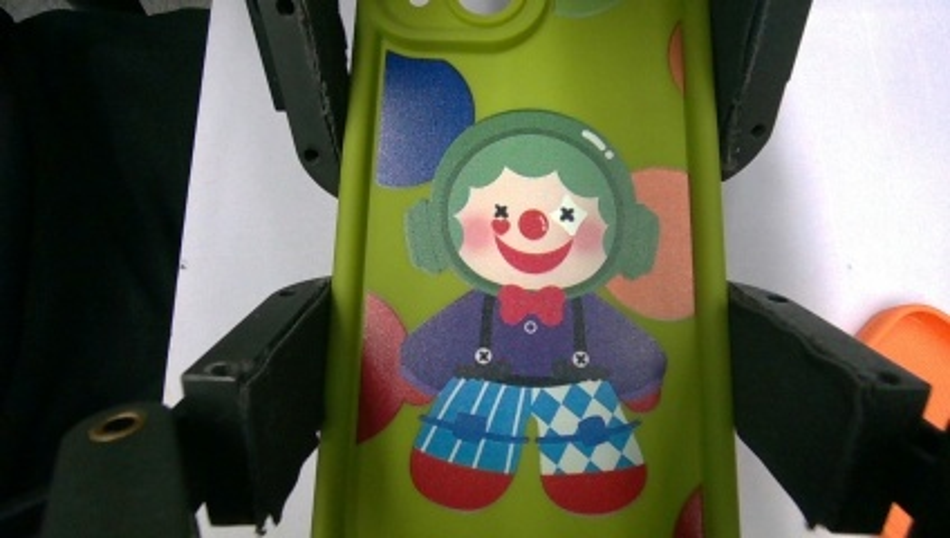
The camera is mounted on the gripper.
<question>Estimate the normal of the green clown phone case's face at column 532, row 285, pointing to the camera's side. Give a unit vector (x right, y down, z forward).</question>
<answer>(-0.01, -0.17, -0.98)</answer>
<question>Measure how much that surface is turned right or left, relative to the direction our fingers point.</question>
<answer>left by 1°</answer>
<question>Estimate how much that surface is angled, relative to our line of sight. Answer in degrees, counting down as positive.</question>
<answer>-8</answer>
